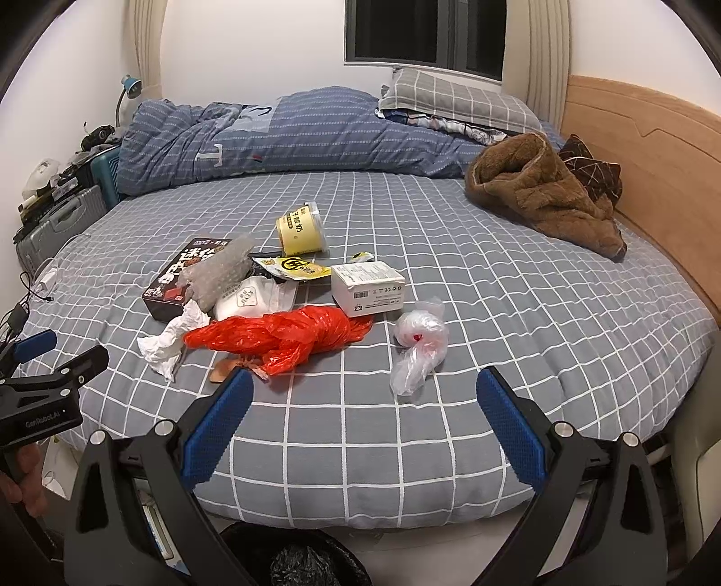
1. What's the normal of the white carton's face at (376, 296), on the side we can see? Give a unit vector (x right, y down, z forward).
[0.34, 0.38, -0.86]
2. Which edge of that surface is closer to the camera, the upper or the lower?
The upper edge
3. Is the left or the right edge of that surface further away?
The right edge
